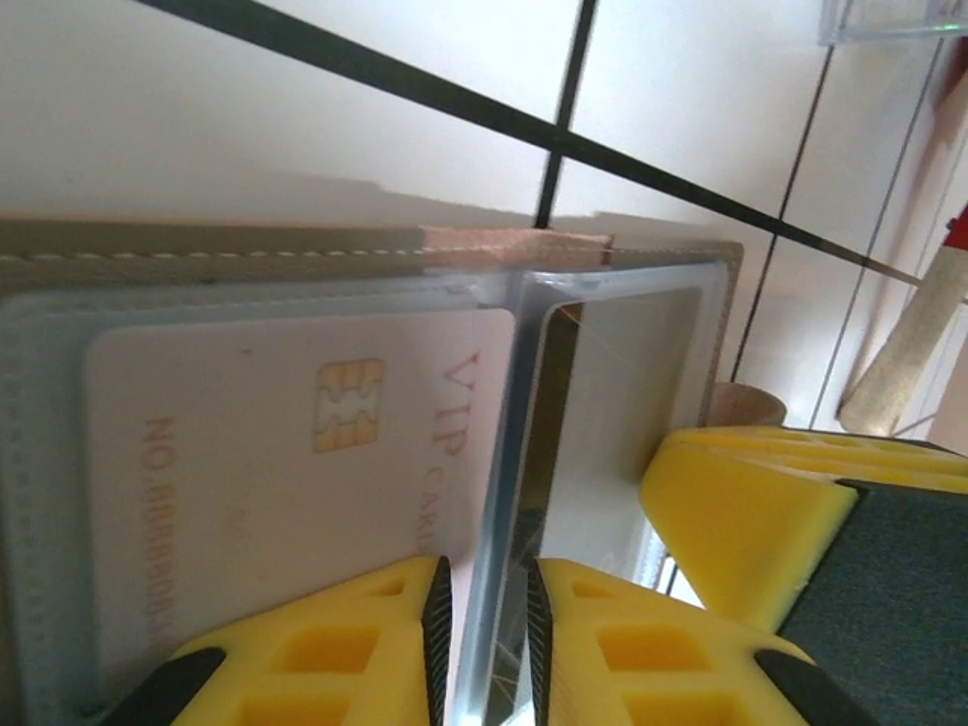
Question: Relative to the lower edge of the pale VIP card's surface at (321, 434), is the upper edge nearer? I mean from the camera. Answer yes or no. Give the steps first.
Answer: Normal (right, down, forward): [0.69, 0.26, -0.68]
Result: yes

